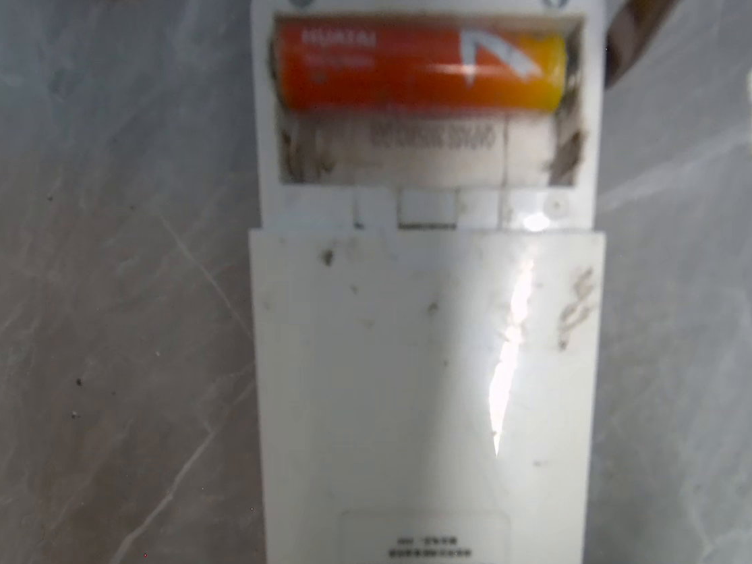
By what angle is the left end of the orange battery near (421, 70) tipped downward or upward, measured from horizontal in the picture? 1° up.
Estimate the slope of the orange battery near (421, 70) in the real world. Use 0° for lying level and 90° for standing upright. 21°.
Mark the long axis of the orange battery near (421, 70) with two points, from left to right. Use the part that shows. (273, 67) and (567, 73)
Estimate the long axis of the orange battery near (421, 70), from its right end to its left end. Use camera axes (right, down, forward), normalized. x=-1.00, y=0.00, z=0.07
